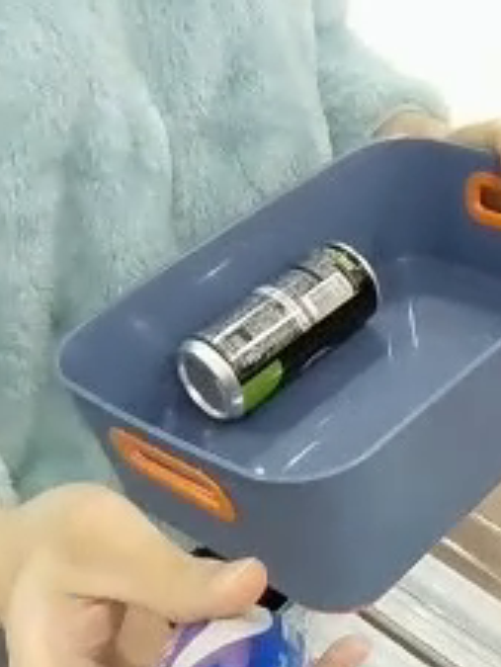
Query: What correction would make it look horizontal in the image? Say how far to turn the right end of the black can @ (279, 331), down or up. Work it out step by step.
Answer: Ends: right (369, 265); left (191, 399)
Result: turn it 37 degrees down
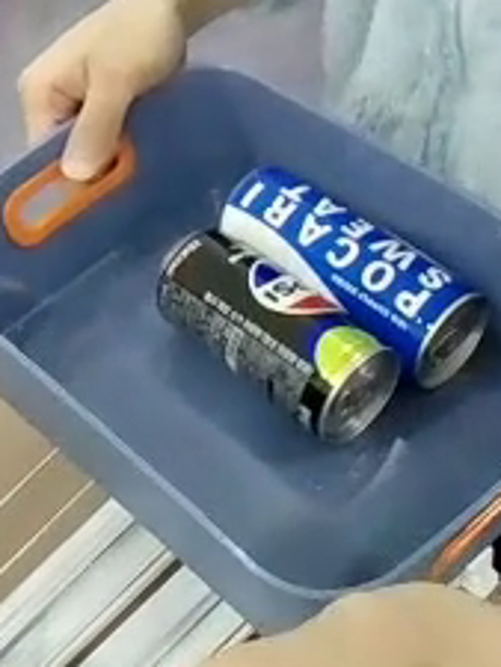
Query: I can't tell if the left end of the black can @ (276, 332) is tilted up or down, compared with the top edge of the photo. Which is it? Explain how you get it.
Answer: Ends: left (168, 256); right (382, 411)
Result: up
